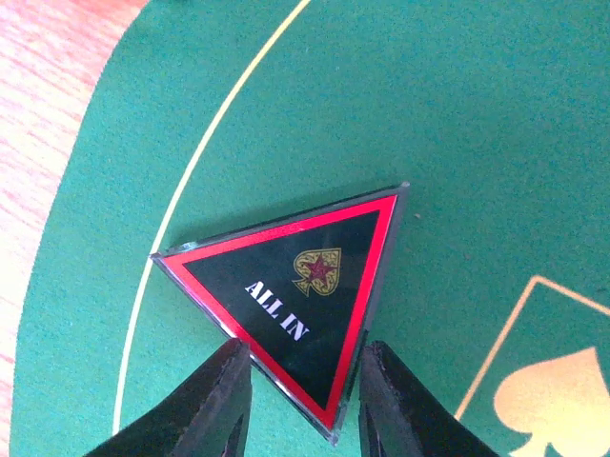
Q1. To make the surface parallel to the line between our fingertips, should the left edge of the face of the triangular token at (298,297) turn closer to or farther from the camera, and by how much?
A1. Turn it 5 deg closer to the camera

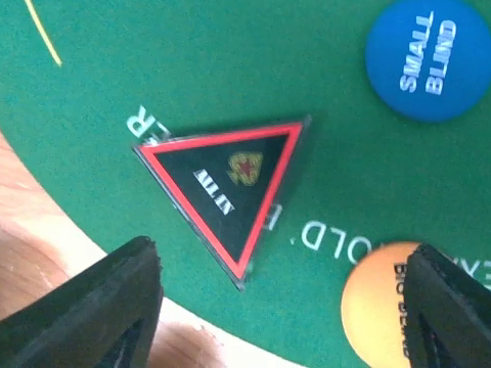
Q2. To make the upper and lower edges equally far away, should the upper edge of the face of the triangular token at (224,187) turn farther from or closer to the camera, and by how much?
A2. Turn it 8 deg farther from the camera

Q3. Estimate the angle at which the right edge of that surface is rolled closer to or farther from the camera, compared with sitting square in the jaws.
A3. 1 deg farther from the camera

